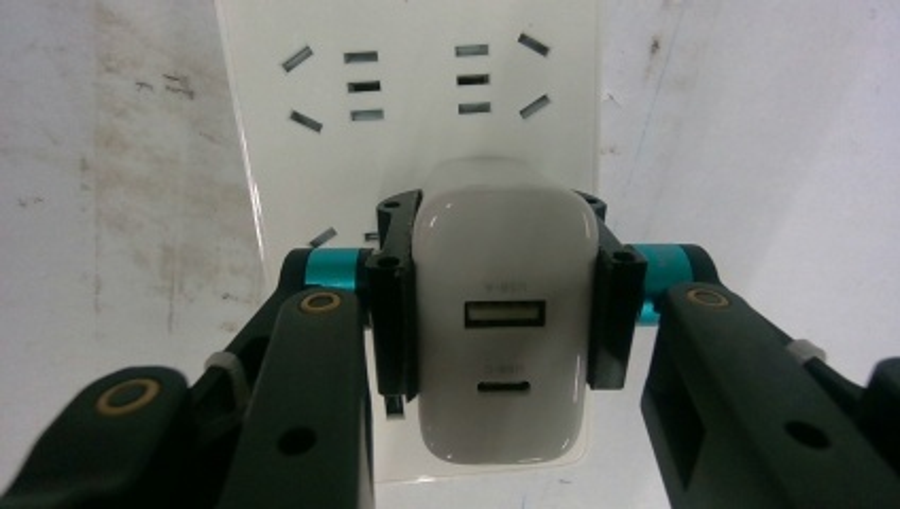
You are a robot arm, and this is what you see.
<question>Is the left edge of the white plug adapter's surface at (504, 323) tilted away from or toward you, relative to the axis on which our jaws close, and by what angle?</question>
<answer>0°</answer>
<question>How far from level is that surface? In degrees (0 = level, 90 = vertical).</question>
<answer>3°</answer>
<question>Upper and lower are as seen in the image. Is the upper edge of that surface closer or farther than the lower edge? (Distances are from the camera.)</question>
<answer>closer</answer>
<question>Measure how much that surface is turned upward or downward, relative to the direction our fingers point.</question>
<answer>3° up</answer>
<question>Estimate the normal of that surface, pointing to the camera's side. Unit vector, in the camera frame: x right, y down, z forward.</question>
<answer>(0.01, 0.26, -0.96)</answer>
